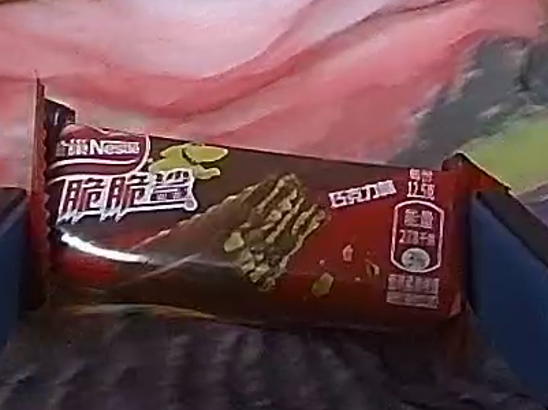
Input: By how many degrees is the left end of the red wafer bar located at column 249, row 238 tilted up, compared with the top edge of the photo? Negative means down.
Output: 7
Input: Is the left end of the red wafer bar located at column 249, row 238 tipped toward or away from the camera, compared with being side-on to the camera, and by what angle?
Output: 0°.
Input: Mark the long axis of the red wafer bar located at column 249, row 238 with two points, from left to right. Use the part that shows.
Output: column 23, row 207 and column 476, row 259
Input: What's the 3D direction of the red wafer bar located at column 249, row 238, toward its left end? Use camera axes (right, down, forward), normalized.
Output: (-0.99, -0.11, -0.02)
